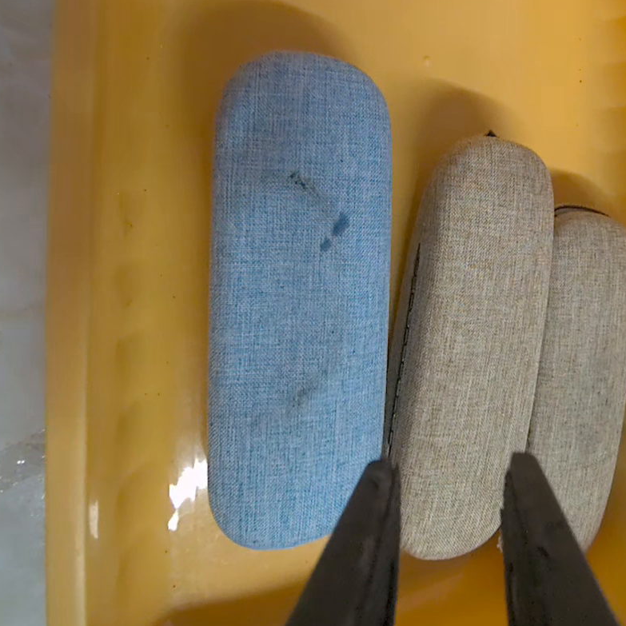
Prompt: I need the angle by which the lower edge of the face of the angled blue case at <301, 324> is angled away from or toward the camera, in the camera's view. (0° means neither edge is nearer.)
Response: Away by 15 degrees.

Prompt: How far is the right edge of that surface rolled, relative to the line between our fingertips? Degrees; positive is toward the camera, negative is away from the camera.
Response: -20

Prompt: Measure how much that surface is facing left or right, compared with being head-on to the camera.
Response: Right by 6 degrees.

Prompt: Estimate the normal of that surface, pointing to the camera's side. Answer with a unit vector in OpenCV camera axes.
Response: (0.13, 0.24, -0.96)

